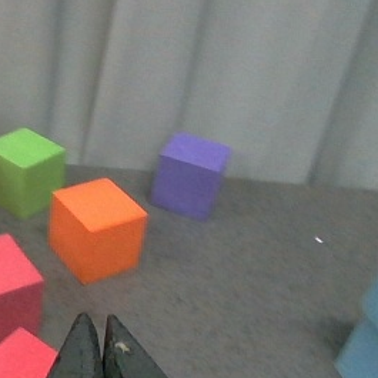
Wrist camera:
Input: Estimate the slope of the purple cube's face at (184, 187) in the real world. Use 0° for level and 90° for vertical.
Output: 87°
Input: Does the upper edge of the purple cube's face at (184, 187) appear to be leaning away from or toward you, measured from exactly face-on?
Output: Toward
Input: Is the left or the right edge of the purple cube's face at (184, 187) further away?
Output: Left
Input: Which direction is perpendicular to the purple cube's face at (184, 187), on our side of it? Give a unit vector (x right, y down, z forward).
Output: (-0.29, 0.48, -0.83)
